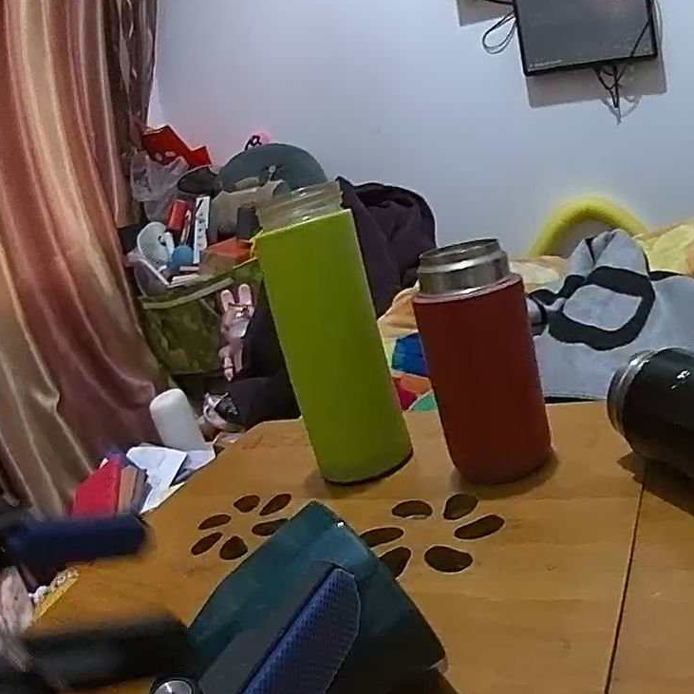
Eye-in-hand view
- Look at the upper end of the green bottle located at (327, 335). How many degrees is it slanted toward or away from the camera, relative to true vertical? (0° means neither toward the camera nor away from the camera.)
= away from the camera by 2 degrees
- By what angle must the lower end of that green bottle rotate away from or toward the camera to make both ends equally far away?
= turn it toward the camera by 11 degrees
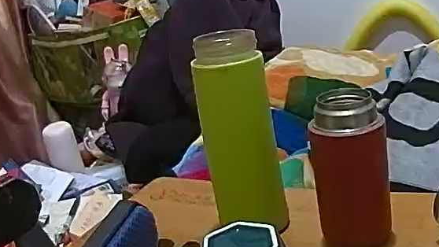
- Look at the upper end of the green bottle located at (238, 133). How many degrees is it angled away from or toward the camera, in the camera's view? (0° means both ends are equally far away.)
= toward the camera by 20 degrees
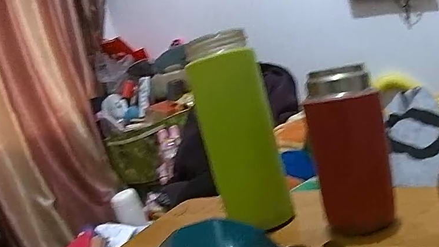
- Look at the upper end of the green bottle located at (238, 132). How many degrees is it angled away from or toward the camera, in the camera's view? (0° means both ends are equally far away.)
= toward the camera by 7 degrees
